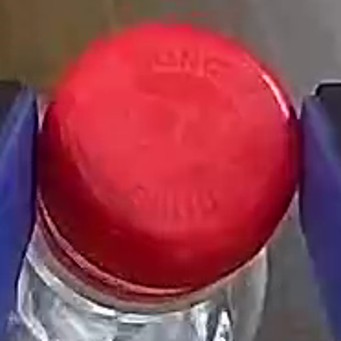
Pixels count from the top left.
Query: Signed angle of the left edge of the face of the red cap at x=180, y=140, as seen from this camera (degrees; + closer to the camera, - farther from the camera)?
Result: 5
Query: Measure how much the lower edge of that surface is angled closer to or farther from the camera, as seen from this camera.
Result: Closer by 28 deg
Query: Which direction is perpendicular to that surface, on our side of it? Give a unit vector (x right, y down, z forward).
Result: [0.07, -0.45, -0.89]
